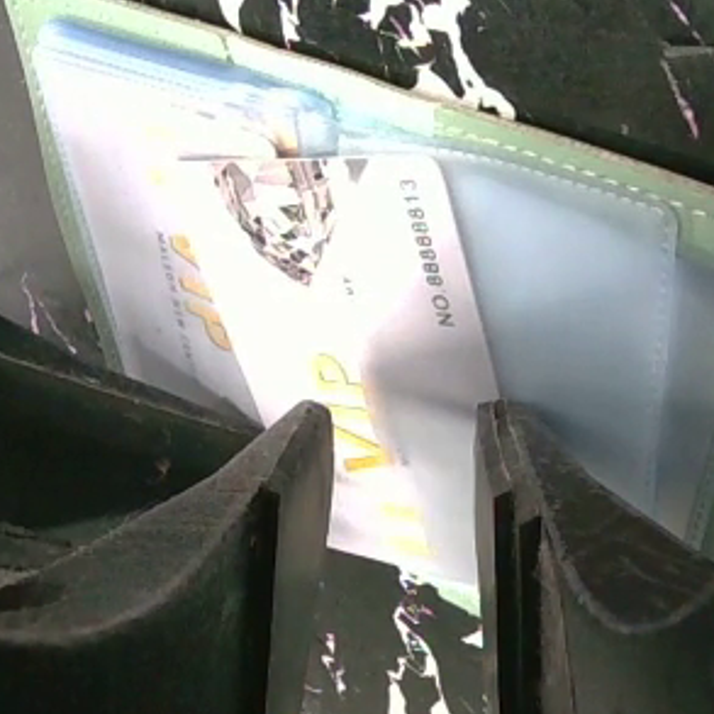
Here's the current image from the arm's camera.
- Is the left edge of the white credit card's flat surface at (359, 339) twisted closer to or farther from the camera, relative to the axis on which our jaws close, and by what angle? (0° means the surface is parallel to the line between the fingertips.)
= 33 degrees farther
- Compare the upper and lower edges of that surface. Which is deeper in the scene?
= lower
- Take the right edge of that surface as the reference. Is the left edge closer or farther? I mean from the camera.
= farther
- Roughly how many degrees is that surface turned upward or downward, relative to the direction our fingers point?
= 15 degrees up
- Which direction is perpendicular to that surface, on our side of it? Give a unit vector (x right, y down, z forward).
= (-0.59, 0.52, -0.61)
